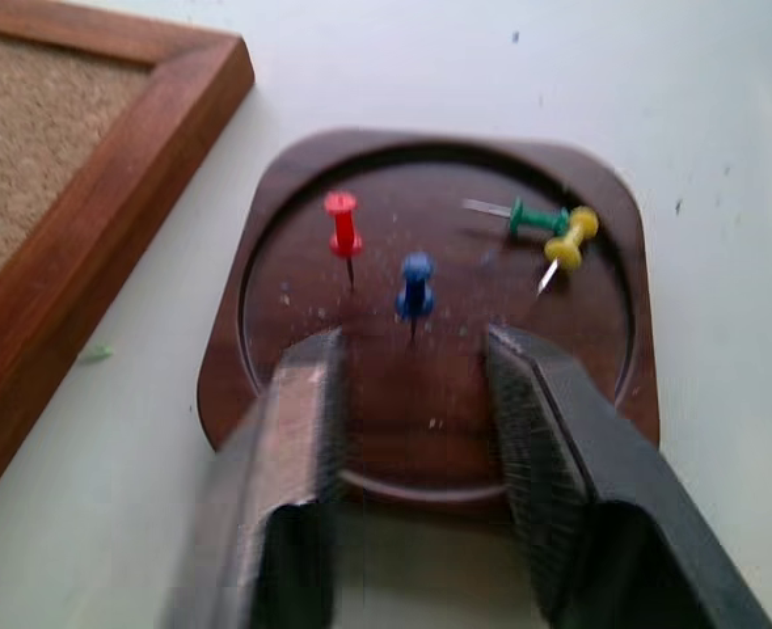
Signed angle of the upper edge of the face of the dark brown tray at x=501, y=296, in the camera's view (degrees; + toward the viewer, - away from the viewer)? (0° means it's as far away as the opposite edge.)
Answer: -31
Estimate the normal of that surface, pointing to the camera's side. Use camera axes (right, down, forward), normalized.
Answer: x=0.00, y=-0.48, z=-0.88
